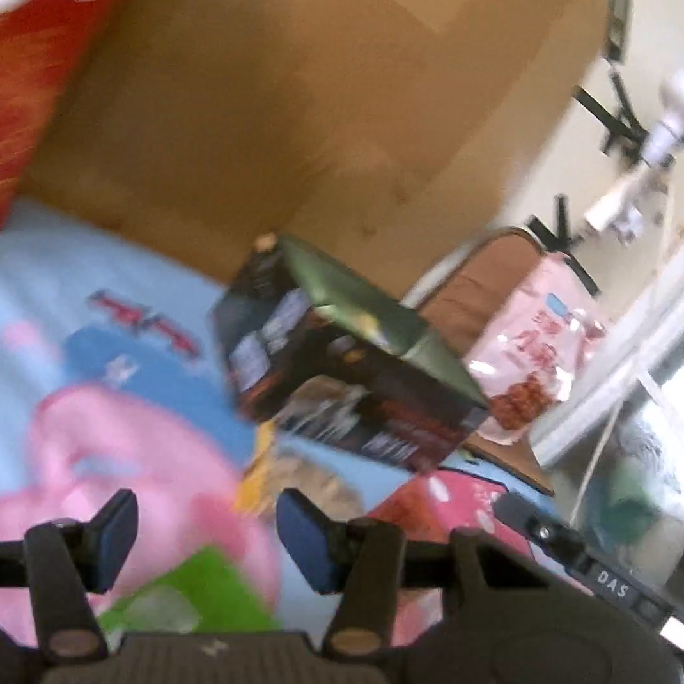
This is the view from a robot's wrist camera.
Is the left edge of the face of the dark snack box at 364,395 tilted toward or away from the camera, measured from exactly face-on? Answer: toward the camera
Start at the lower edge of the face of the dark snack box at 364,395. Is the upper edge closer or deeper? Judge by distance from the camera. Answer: closer
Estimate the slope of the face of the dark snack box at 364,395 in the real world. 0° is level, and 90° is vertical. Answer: 88°
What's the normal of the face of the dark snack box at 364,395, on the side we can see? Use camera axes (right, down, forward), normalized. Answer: [0.34, 0.59, -0.73]
